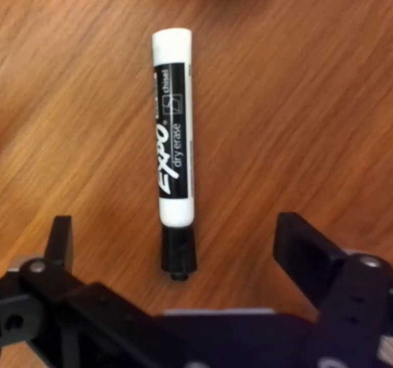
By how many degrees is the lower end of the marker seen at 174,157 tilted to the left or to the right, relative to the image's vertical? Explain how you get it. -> Ends: lower 177,280; upper 171,28
Result: right by 2 degrees
